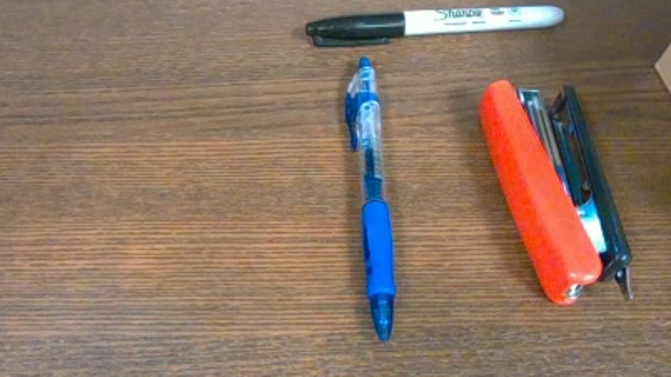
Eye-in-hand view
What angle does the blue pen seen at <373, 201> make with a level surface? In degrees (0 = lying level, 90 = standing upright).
2°.
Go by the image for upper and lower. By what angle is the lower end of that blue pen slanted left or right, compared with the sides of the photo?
Right by 6°.
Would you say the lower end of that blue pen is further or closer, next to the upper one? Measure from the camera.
Closer.
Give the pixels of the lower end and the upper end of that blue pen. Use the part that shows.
<388, 340> and <358, 58>
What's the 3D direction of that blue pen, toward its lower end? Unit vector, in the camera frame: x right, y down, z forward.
[0.05, 0.79, -0.61]
